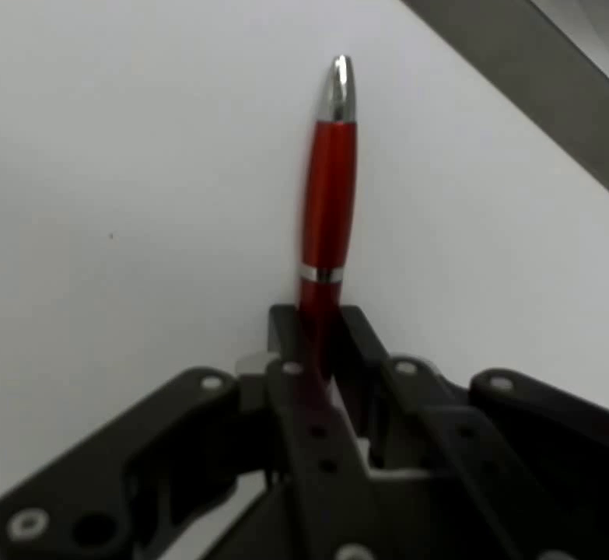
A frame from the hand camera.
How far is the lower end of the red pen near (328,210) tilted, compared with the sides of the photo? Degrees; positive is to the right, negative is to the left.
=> -6
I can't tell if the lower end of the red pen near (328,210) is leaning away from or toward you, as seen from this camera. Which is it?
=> Away
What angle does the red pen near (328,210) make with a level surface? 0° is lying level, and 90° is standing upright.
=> 4 degrees
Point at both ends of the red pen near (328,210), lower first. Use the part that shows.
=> (313,354) and (344,55)
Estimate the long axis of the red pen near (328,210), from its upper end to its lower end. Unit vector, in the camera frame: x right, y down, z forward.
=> [-0.09, 0.95, 0.29]
